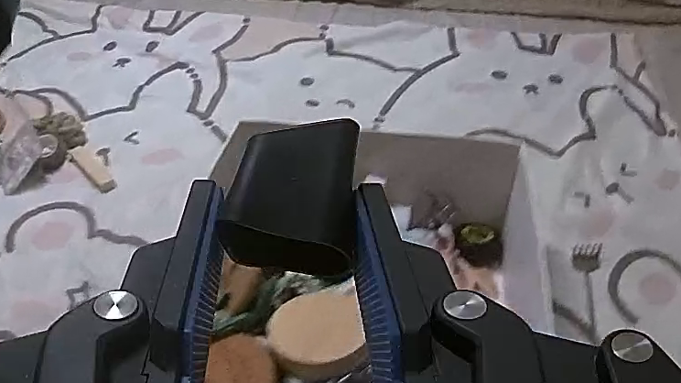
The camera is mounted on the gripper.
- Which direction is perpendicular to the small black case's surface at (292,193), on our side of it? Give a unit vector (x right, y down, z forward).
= [0.02, -0.50, -0.87]
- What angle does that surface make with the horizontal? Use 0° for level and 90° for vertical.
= 17°
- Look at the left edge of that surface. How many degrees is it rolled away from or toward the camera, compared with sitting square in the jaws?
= Away from the camera by 4°
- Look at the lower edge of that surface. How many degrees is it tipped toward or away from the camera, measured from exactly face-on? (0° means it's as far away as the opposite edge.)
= Toward the camera by 30°
